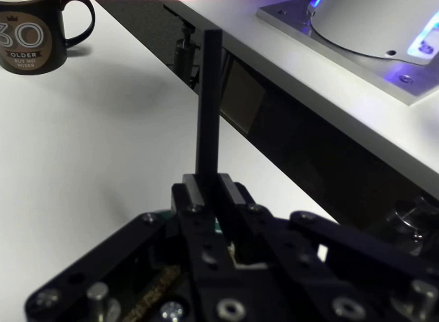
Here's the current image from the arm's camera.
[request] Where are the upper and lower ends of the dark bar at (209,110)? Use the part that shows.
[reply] (211,29) and (207,184)
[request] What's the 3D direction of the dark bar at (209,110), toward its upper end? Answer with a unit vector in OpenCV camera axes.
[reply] x=0.03, y=-1.00, z=-0.06
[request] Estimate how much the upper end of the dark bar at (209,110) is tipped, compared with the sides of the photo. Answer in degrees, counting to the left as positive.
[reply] -2
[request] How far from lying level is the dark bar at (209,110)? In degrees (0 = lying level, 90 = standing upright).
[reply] 44 deg.
